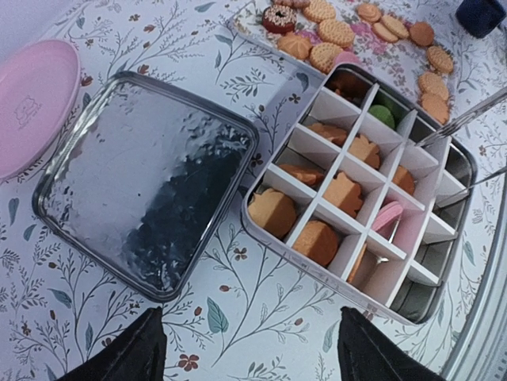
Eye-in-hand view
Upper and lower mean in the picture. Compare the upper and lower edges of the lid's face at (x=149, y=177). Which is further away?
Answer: the upper edge
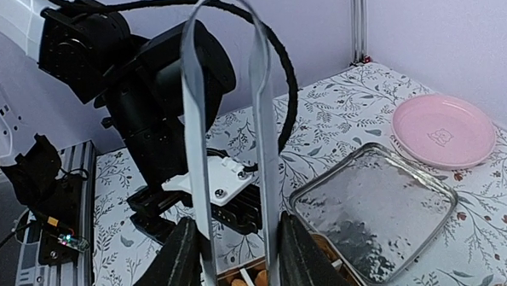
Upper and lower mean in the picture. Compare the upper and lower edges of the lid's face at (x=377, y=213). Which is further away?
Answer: the upper edge
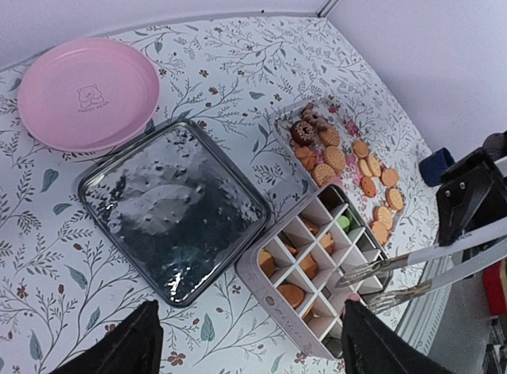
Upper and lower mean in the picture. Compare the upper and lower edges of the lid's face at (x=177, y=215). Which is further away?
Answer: the upper edge
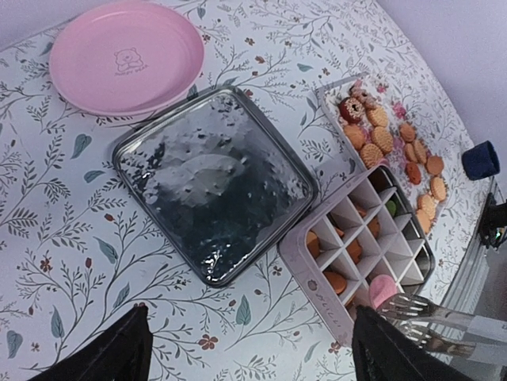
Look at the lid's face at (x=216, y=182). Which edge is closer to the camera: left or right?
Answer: the left edge
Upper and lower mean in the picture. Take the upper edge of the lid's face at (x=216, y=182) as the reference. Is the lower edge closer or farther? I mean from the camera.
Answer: closer
